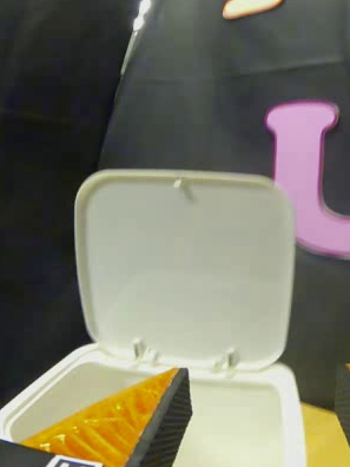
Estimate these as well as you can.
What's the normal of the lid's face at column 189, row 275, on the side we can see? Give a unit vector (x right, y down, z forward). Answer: [-0.31, 0.20, -0.93]
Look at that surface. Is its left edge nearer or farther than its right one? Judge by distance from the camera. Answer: farther
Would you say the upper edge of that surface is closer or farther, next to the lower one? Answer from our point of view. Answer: closer
